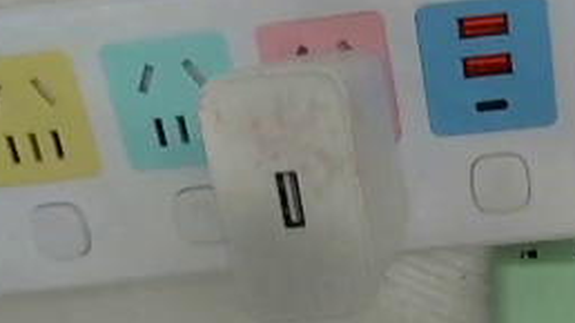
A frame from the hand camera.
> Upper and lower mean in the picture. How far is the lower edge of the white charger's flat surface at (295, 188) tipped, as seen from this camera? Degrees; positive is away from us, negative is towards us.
13
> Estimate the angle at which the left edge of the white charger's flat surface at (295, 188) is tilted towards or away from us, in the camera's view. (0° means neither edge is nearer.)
14° away from us
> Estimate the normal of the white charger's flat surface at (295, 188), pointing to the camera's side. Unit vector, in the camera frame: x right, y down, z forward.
x=-0.25, y=0.19, z=-0.95
